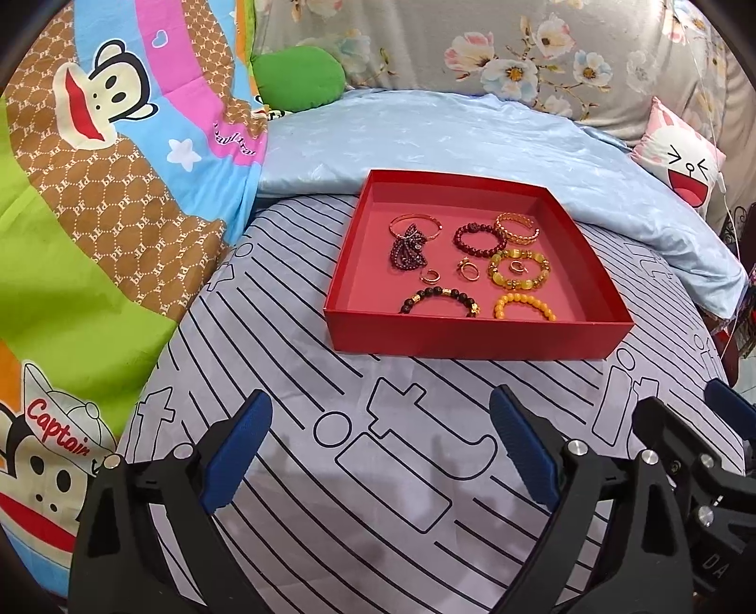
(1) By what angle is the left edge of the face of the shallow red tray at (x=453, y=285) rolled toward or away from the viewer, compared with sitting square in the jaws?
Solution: 3° away.
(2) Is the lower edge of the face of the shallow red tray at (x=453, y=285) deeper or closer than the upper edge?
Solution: Closer.
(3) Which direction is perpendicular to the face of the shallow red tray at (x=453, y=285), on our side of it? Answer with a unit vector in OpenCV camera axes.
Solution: x=-0.03, y=-0.66, z=-0.75
